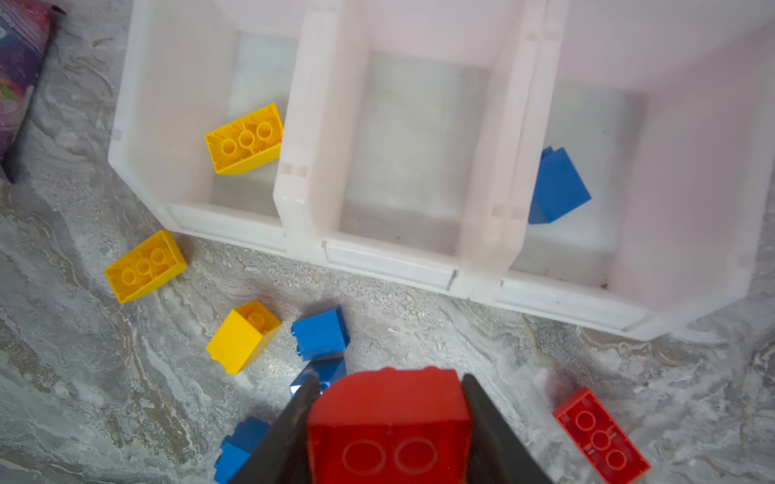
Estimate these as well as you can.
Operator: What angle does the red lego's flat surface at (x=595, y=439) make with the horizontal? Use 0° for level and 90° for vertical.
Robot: 3 degrees
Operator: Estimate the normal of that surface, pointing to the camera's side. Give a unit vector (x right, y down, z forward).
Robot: [-0.10, -0.02, -0.99]
